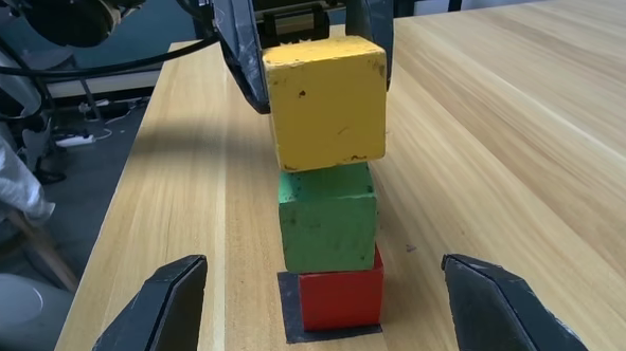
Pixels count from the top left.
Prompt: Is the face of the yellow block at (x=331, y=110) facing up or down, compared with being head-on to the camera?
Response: down

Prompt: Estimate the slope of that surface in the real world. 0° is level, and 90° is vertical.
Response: 85°

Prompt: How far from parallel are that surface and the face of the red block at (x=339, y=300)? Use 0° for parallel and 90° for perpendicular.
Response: 3°

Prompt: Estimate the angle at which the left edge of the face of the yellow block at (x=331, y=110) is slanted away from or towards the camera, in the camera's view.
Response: towards by 11°

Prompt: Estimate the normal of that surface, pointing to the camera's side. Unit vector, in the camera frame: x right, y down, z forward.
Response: [0.14, 0.42, -0.90]

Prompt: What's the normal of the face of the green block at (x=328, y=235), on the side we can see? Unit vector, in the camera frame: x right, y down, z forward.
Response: [0.07, 0.47, -0.88]

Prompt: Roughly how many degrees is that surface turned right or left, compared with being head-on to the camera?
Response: right by 7°

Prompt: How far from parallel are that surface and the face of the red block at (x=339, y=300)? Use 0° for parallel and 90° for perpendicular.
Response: 2°

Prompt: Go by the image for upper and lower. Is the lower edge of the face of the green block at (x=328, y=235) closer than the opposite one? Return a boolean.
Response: false

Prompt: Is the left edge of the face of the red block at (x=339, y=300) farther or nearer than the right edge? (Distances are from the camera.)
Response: nearer

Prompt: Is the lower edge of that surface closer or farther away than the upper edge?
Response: farther away

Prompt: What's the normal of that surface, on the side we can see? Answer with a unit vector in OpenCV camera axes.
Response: [0.11, 0.46, -0.88]

